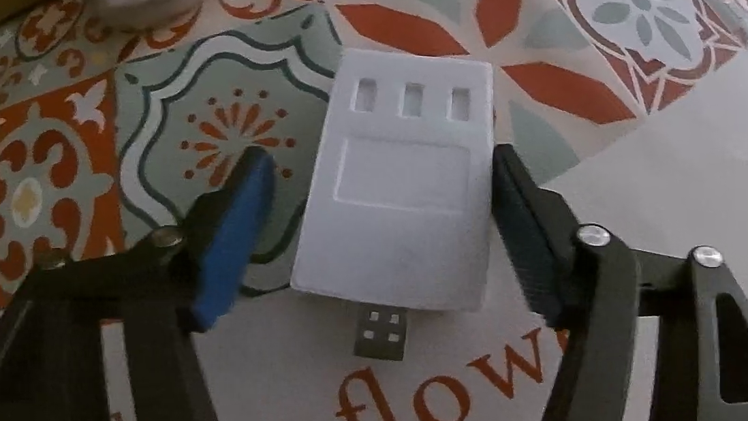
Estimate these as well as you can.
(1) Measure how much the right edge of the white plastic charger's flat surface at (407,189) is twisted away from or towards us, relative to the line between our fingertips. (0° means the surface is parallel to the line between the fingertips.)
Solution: towards us by 2°
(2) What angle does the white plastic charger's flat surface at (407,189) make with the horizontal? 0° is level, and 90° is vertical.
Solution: 1°
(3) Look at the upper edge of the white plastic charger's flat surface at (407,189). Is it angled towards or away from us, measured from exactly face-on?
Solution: away from us
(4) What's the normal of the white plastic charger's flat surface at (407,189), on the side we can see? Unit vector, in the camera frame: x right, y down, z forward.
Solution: [-0.03, -0.26, -0.96]
